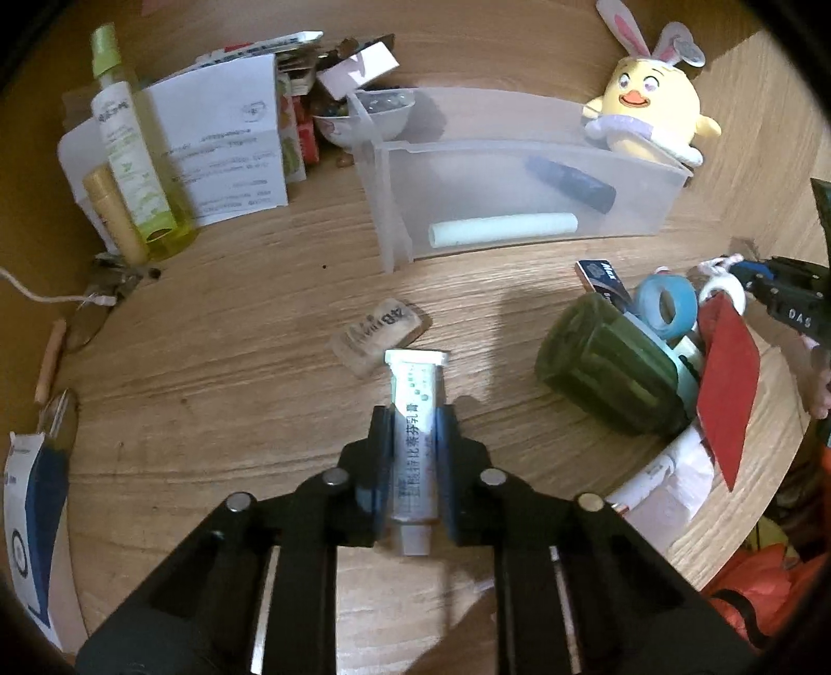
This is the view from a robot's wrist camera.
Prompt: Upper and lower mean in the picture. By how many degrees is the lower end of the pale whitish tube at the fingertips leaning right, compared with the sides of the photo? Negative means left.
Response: 0

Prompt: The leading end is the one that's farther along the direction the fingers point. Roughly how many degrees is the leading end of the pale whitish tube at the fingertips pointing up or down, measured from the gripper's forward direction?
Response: 40° up.

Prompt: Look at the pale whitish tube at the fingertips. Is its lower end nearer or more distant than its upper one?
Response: Nearer.

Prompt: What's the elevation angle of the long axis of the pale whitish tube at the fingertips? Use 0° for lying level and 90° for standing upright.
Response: 1°.

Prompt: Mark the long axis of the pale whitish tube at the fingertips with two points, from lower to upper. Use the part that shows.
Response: 414,555 and 415,349

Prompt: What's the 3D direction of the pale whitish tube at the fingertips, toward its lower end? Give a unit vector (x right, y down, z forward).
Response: x=-0.01, y=0.83, z=-0.56

